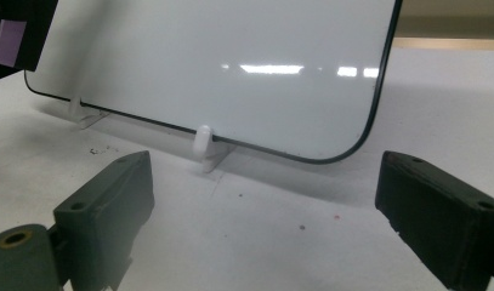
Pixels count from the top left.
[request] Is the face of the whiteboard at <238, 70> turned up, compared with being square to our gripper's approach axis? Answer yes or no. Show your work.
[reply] Normal (right, down, forward): x=-0.44, y=-0.05, z=-0.90
Fingers: x=-0.03, y=-0.31, z=0.95
Result: Yes
